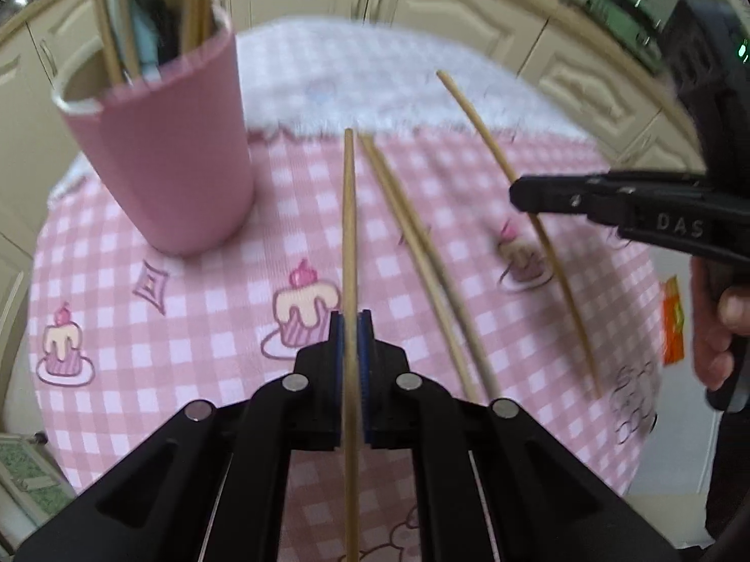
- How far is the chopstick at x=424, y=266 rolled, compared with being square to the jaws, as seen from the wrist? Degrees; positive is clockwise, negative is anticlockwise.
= -21
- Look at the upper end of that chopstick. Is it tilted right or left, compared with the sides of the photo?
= Left.
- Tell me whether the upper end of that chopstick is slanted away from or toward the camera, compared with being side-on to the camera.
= Away from the camera.
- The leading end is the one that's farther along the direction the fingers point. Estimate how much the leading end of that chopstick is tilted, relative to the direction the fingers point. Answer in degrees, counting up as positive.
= 50
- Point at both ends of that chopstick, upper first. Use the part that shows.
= x=366, y=132 and x=473, y=404
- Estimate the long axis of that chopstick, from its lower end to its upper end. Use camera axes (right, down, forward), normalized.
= [-0.31, -0.92, 0.25]
